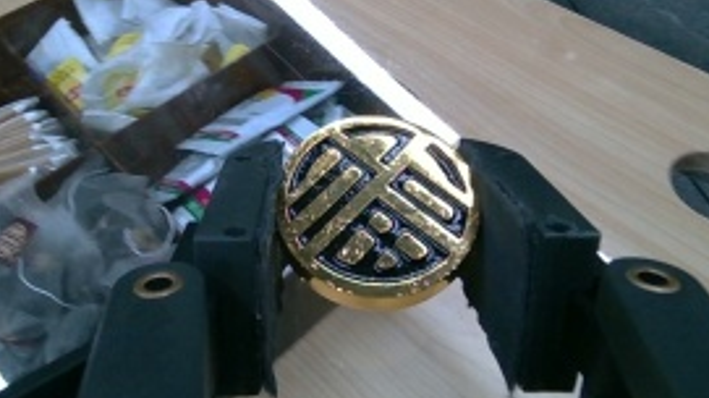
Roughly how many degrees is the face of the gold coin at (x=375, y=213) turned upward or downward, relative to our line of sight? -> 25 deg up
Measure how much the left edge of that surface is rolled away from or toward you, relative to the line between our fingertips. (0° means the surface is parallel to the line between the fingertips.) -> 5 deg away
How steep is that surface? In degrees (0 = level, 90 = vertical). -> 9 deg
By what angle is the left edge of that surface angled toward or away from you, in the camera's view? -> 0 deg
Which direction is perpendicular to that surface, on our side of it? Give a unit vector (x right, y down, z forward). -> (-0.03, -0.45, -0.89)
